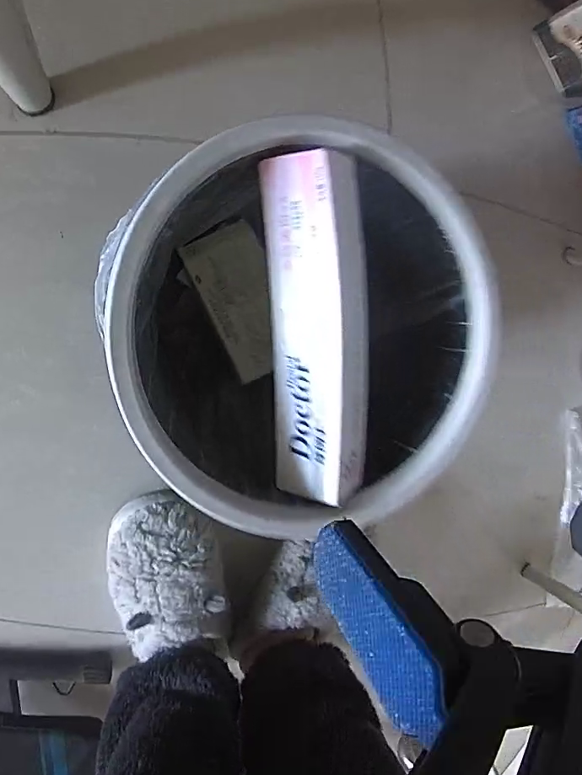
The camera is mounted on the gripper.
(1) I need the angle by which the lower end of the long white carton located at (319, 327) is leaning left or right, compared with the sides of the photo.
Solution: right by 3 deg
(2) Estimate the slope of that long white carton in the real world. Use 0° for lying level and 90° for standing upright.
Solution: 2 deg
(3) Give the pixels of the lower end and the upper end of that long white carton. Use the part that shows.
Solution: (318, 505) and (303, 150)
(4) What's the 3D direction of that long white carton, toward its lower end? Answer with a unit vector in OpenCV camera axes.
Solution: [0.03, 0.97, 0.23]
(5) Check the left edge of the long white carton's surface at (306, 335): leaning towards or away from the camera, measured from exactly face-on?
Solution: away from the camera
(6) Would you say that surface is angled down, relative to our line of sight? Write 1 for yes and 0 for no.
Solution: 1
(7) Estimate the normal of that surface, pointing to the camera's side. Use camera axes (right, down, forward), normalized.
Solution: [-0.39, 0.22, -0.89]
